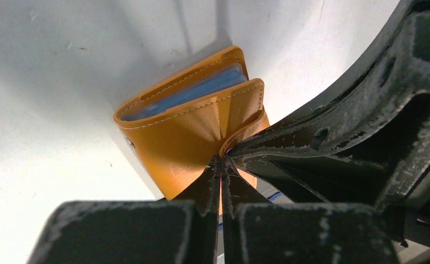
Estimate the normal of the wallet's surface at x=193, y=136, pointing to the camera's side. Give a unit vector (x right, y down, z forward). x=0.43, y=0.55, z=-0.72
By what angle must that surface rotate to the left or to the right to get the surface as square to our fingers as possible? turn it left by 27 deg
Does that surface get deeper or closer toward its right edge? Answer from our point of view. deeper
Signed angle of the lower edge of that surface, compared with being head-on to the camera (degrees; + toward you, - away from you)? -37
